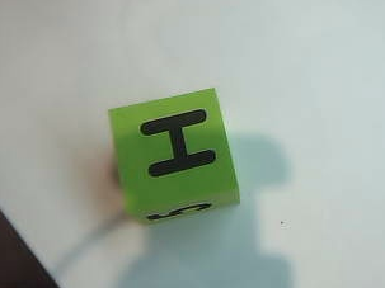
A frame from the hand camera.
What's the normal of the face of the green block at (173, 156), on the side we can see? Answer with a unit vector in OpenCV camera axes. [-0.08, -0.24, -0.97]
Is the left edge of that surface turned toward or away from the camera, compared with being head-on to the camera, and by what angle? Away by 6°.
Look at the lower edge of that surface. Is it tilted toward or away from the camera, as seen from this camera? Toward.
